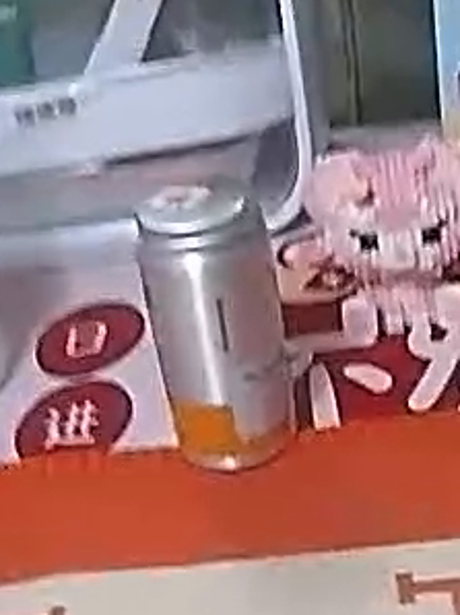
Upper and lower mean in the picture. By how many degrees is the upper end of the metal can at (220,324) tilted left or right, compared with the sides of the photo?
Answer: 9° left
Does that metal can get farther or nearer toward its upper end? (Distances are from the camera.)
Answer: Nearer
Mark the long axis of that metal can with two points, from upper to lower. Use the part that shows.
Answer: (198,181) and (244,468)
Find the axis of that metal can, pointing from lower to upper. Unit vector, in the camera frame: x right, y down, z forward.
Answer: (-0.15, -0.91, -0.39)
